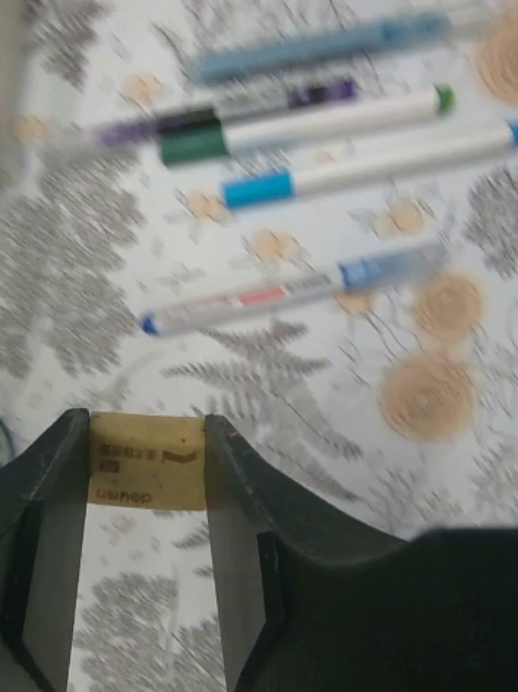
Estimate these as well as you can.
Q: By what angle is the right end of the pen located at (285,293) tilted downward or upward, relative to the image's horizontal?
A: 14 degrees upward.
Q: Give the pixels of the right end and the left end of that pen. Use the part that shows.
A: (446,253) and (141,328)
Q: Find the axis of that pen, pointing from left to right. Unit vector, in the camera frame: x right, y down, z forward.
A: [0.97, -0.22, -0.04]
